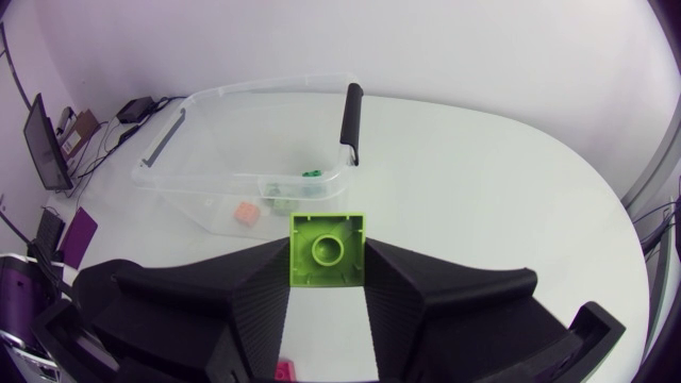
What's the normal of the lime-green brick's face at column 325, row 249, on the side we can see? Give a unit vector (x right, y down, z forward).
(0.09, -0.22, -0.97)

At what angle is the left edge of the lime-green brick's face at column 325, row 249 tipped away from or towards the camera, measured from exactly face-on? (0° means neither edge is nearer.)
towards by 2 degrees

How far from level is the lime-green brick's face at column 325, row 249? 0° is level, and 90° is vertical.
26 degrees

